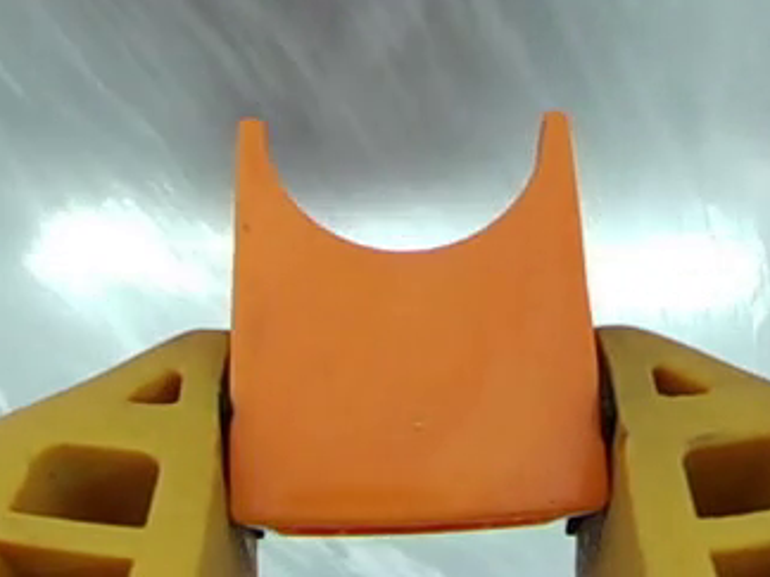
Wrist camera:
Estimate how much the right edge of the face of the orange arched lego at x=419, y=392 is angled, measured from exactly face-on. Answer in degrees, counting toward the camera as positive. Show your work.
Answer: Normal (right, down, forward): x=0.00, y=-0.27, z=-0.96
Result: -2
